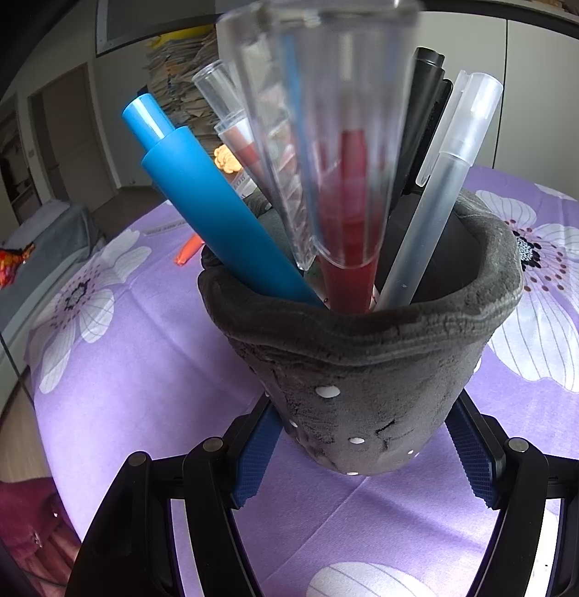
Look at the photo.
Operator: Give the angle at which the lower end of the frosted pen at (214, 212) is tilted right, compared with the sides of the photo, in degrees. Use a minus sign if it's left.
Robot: 38
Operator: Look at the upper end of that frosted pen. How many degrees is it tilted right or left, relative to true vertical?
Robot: 19 degrees left
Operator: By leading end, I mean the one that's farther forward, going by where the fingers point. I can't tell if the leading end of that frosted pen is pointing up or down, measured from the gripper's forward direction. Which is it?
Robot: Down
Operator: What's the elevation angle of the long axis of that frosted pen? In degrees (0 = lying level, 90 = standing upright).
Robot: 68 degrees
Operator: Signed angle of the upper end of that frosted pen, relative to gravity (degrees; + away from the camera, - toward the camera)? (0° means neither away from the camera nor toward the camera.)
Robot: 12
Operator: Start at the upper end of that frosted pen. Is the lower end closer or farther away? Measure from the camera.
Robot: Farther away
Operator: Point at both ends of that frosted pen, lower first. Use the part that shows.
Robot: (306, 321) and (133, 100)
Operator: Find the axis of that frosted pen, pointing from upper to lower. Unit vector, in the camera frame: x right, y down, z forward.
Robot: [0.56, 0.64, 0.53]
